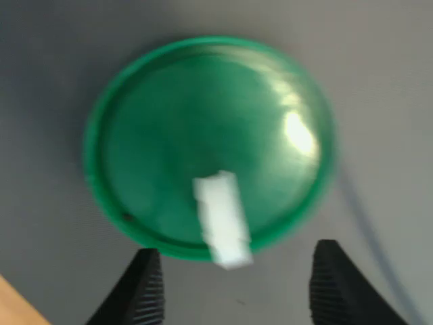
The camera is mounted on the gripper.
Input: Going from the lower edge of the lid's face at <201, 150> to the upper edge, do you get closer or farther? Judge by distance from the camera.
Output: closer
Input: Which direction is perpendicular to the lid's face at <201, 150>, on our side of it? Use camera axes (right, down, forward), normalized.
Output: [0.02, 0.40, -0.92]
